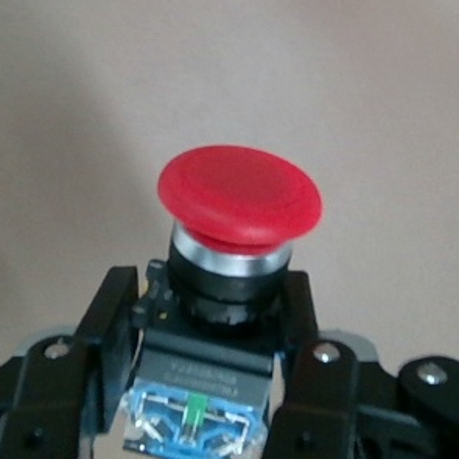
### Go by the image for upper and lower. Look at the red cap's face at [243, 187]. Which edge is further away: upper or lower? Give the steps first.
Normal (right, down, forward): (0.11, -0.77, -0.63)
Result: the upper edge

